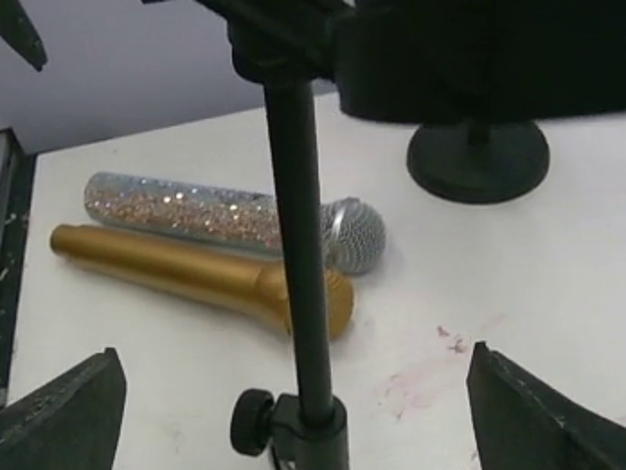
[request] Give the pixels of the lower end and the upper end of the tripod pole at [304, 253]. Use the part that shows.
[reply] [319, 422] and [289, 83]
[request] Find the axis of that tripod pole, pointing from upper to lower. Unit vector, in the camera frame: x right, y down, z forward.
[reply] (0.06, 0.79, 0.62)
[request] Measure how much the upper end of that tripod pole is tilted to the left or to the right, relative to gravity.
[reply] 4 deg right
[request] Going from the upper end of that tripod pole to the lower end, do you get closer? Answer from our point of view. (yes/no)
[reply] No
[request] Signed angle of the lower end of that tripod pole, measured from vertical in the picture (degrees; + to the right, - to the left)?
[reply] 5
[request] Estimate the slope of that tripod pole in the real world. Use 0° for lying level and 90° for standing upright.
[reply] 85 deg
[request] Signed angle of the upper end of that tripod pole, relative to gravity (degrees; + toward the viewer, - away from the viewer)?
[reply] -4
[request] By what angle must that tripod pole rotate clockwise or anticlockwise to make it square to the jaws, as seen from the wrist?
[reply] Turn it 2 deg clockwise
